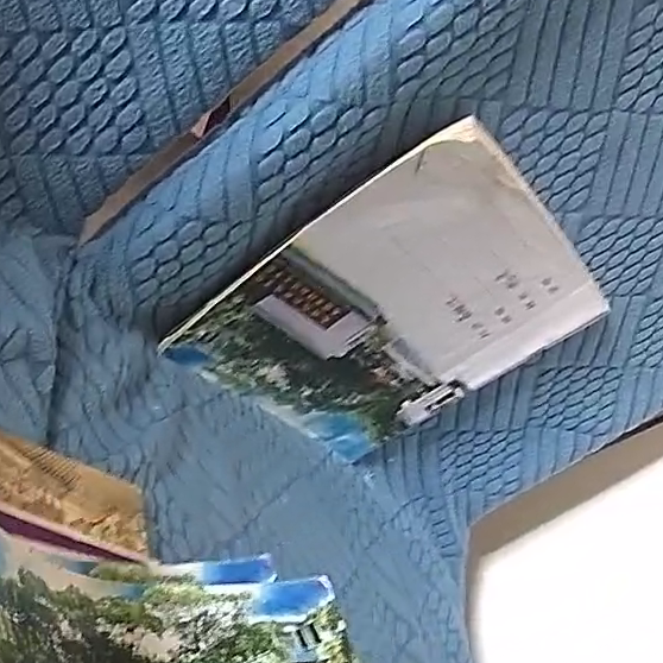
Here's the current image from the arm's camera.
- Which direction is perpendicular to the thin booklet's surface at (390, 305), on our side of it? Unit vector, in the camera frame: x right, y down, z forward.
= (0.23, 0.74, -0.63)
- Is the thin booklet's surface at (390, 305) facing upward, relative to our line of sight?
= No
